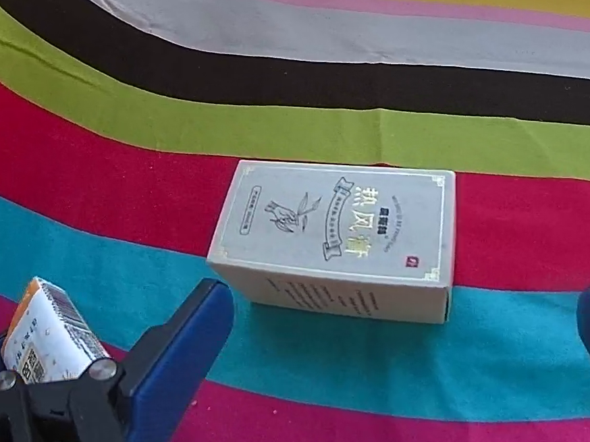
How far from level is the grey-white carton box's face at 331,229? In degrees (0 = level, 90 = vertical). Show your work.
Normal (right, down, forward): [-0.27, -0.43, -0.86]
Up: [-0.25, -0.46, -0.85]
Result: 2°.
